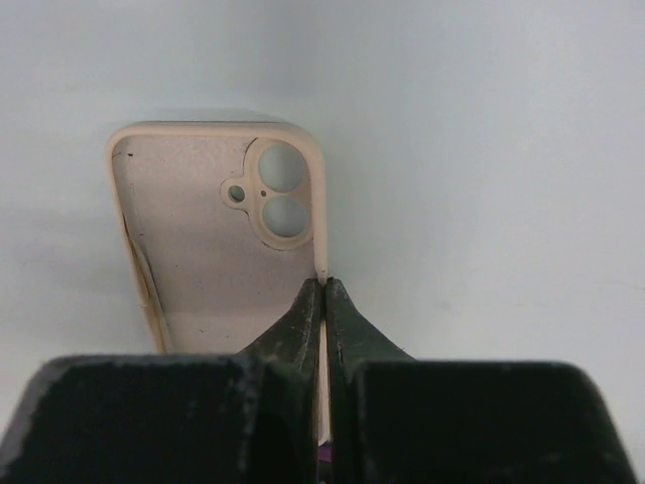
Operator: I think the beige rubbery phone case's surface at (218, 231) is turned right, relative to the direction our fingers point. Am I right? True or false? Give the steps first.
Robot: Normal (right, down, forward): x=-0.17, y=0.44, z=-0.88
Fingers: x=0.00, y=-0.77, z=0.63
Result: false
